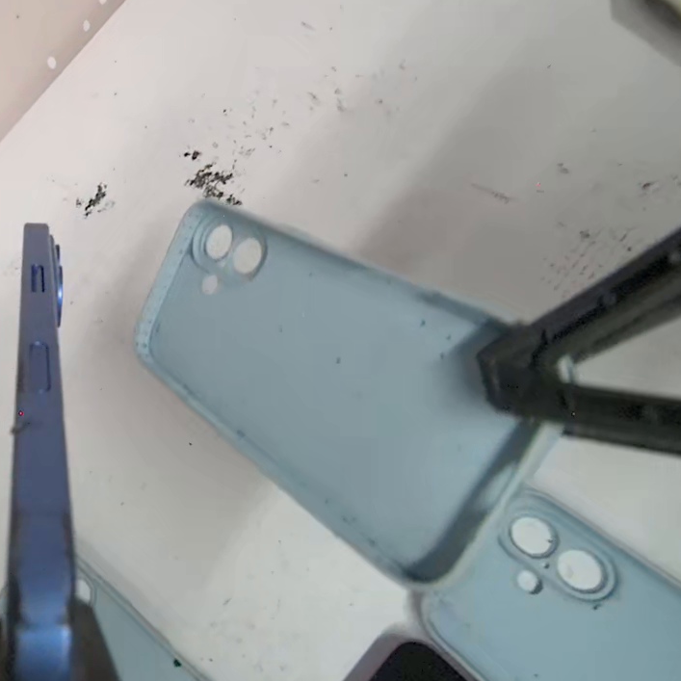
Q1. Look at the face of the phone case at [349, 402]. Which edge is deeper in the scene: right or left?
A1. Left

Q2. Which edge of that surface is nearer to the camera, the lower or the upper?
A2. Lower

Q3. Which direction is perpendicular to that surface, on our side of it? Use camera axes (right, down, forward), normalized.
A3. (-0.26, -0.30, -0.92)

